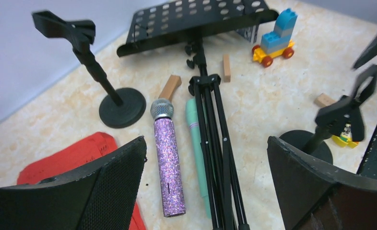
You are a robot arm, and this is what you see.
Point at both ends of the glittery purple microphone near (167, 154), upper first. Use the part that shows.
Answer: (160, 98) and (176, 215)
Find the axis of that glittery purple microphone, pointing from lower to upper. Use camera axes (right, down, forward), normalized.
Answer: (-0.17, -0.85, 0.50)
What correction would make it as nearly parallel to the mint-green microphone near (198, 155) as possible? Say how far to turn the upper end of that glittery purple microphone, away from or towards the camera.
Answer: turn it towards the camera by 2 deg
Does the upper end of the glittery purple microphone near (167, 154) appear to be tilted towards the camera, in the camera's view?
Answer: no
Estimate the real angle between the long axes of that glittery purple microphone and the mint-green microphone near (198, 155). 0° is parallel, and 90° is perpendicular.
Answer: 3 deg
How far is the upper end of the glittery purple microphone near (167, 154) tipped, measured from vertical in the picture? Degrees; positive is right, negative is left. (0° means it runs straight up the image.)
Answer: -8
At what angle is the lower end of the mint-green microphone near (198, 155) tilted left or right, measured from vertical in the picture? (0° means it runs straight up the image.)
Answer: right by 9 deg
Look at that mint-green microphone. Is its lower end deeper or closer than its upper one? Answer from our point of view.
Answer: closer
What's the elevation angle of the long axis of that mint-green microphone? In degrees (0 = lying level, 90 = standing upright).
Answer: 4 deg
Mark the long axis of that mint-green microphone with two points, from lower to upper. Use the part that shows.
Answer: (208, 218) and (189, 99)
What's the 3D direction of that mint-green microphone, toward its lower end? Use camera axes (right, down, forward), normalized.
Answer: (0.13, 0.87, -0.47)
